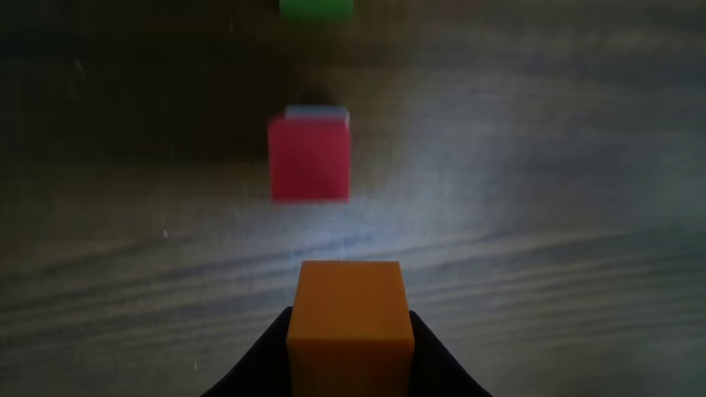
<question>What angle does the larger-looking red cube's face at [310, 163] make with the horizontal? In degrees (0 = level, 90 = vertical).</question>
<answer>3°.</answer>
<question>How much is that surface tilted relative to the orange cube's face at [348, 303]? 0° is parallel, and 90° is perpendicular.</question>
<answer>81°.</answer>
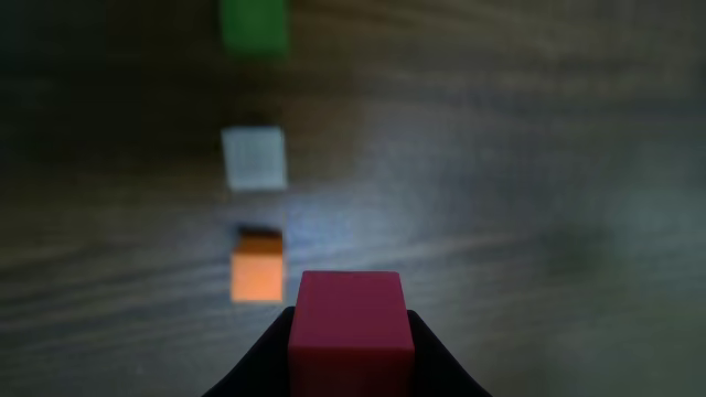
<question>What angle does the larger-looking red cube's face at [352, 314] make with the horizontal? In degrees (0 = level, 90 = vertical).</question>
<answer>77°.</answer>
